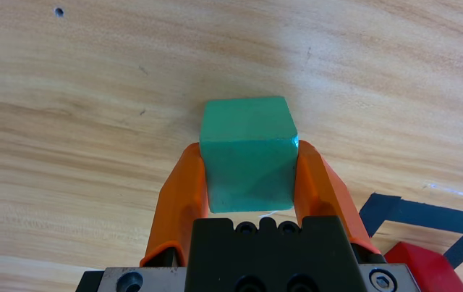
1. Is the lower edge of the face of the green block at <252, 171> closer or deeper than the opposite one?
deeper
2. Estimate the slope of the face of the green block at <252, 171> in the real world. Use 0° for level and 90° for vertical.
1 degree
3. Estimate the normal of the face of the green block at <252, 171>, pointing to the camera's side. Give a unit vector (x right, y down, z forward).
x=-0.03, y=0.56, z=-0.83
